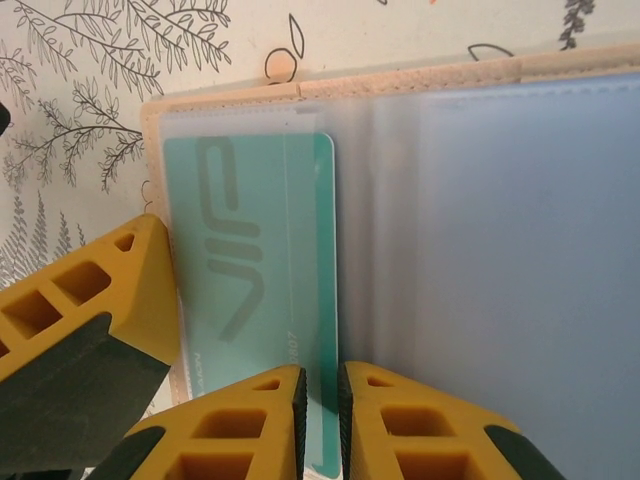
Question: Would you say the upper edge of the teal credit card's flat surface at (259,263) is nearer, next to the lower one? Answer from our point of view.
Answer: yes

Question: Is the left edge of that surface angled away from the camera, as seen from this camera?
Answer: yes

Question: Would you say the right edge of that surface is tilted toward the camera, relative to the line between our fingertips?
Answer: yes

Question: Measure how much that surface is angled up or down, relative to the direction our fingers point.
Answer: 11 degrees up

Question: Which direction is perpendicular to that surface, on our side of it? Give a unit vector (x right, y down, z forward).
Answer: (-0.53, 0.22, -0.82)

